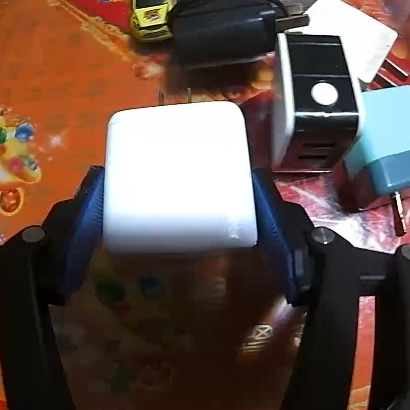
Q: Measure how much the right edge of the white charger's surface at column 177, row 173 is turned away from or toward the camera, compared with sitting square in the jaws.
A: 6° toward
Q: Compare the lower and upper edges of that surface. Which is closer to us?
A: lower
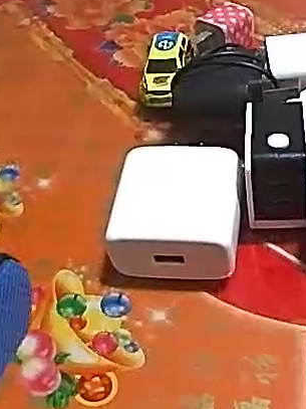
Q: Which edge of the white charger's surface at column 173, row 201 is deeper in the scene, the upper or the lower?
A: upper
